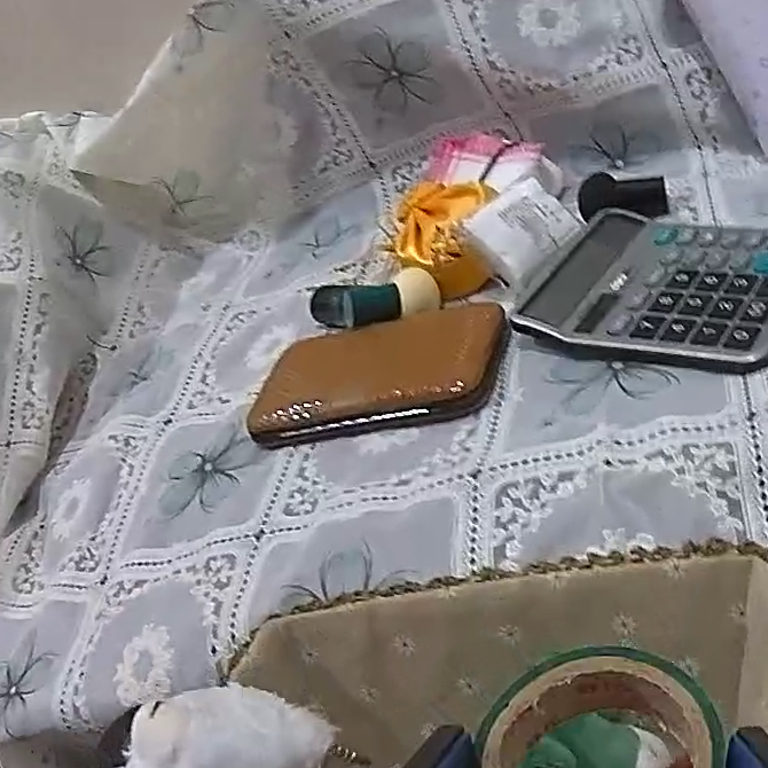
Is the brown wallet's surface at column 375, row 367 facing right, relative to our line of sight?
No.
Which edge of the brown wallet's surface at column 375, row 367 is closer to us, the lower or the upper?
The lower edge.
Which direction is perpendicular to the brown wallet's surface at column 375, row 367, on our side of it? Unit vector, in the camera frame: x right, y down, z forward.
(-0.43, -0.71, -0.55)
